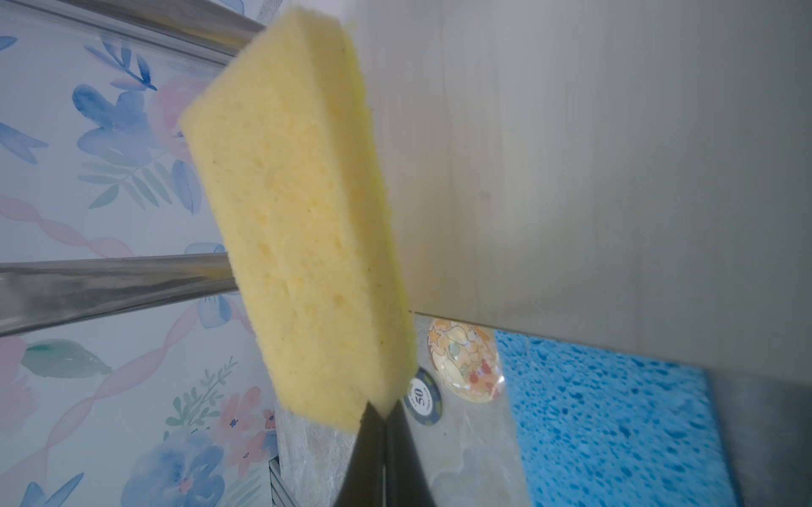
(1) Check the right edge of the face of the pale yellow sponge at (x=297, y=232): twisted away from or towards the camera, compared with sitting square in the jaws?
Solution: towards the camera
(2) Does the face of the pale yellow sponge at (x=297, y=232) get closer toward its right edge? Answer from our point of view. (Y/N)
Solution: Y
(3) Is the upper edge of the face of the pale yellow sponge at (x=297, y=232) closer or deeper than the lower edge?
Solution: closer
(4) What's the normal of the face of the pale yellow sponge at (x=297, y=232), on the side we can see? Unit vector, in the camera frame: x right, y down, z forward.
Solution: (-0.47, 0.29, -0.83)
